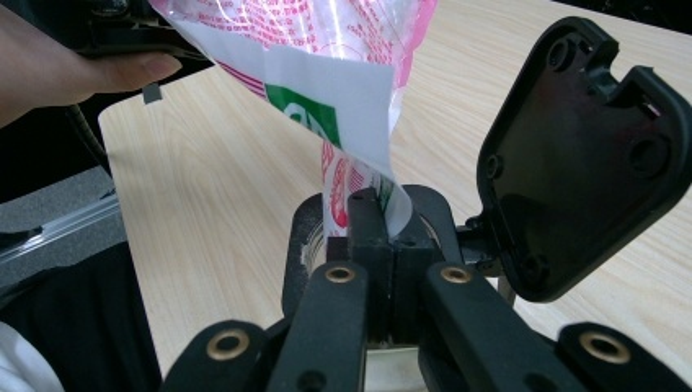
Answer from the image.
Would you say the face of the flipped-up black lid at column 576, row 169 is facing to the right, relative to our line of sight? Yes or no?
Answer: no
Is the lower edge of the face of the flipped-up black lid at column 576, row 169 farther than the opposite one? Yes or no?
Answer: no
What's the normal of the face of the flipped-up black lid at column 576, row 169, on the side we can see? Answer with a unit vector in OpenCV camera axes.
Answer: (-0.99, -0.10, -0.06)
